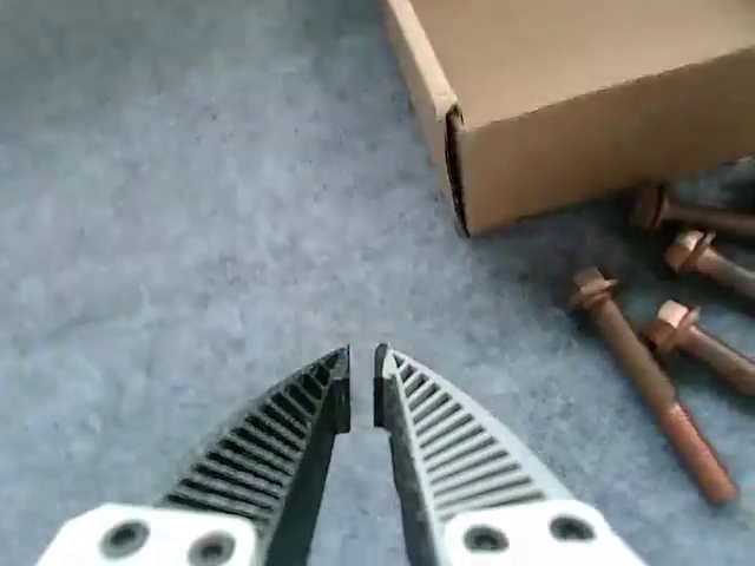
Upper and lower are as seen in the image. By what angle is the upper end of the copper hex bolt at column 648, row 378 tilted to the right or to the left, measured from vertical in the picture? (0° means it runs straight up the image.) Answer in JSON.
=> {"direction": "left", "degrees": 33}
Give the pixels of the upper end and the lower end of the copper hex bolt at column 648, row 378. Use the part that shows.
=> column 579, row 272 and column 727, row 502
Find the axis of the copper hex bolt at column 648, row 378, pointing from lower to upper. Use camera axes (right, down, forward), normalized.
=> (-0.38, -0.83, 0.39)
